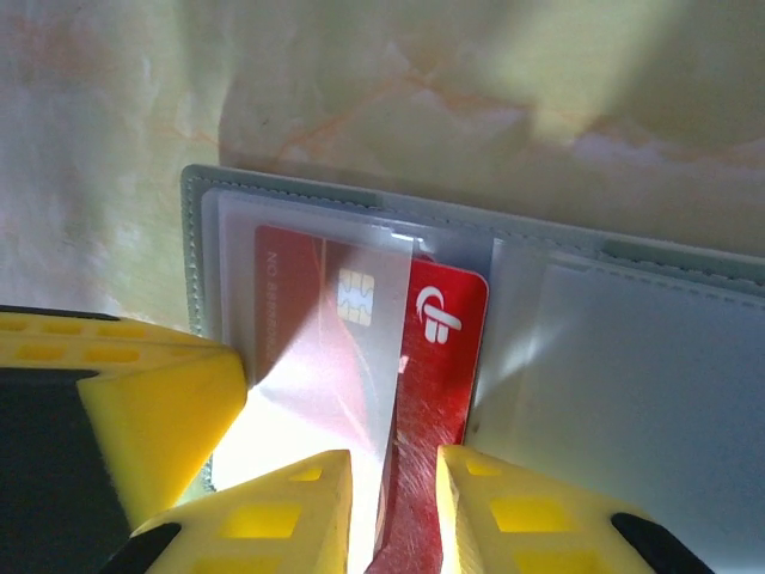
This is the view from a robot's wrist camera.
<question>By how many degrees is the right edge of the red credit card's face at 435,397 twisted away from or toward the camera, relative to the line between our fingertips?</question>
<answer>29 degrees toward</answer>
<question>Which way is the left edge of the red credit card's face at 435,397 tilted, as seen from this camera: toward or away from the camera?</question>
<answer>away</answer>
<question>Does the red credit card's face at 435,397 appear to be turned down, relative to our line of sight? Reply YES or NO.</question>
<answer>YES</answer>
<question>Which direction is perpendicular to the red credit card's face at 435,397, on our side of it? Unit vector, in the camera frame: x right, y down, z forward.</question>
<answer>[-0.50, 0.25, -0.83]</answer>
